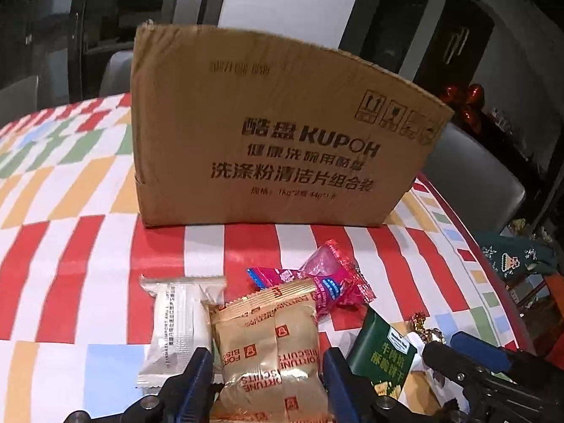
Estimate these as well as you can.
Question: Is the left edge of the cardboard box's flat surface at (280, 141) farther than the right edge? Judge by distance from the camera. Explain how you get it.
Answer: Normal (right, down, forward): (0.24, 0.68, -0.69)
Result: nope

